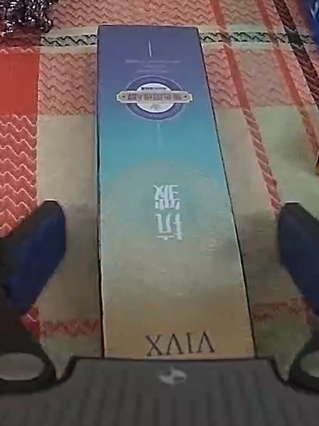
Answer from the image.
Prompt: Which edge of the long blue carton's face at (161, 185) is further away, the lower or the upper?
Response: The upper edge

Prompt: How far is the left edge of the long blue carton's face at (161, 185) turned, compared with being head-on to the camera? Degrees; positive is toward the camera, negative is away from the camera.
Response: 6

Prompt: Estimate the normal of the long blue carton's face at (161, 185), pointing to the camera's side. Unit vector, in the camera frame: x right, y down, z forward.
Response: (0.08, -0.49, -0.87)

